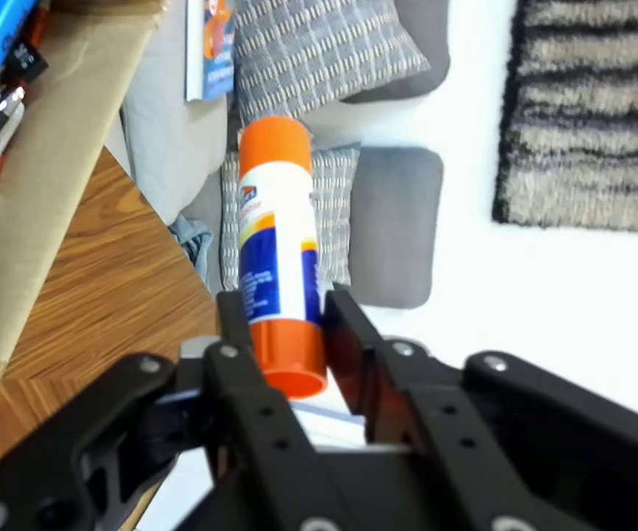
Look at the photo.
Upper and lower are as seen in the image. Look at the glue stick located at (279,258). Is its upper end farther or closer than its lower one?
farther
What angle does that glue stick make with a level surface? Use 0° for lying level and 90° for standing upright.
24 deg
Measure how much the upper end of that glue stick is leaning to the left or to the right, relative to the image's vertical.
4 deg to the left
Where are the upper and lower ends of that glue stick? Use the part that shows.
(270,116) and (289,400)
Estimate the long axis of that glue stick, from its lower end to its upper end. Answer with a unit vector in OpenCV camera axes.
x=-0.09, y=-0.85, z=0.53
